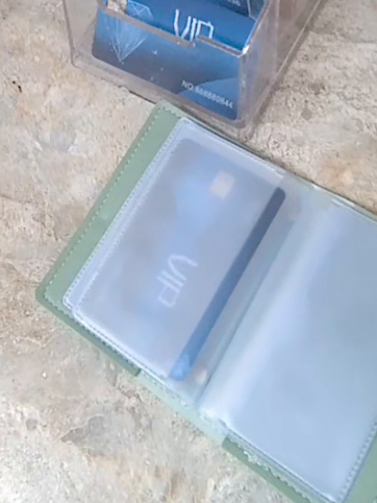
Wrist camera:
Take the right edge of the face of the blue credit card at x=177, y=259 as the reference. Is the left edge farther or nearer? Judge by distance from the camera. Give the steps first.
Normal (right, down, forward): [-0.24, -0.30, -0.92]
Result: Farther.
